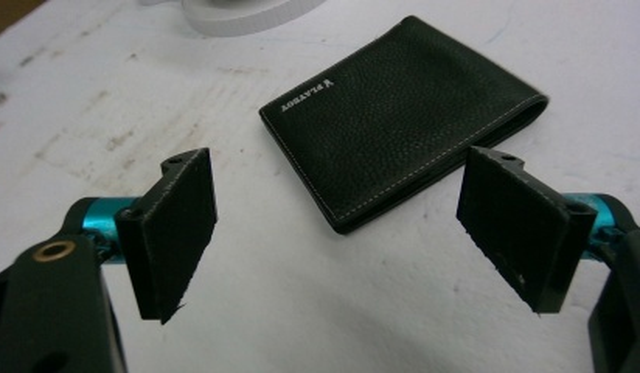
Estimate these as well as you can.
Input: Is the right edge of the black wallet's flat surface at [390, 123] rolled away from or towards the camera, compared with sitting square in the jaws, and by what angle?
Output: Towards by 18 degrees
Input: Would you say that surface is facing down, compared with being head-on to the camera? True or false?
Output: False
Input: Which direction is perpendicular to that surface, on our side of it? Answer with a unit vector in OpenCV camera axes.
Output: x=-0.27, y=-0.54, z=-0.79
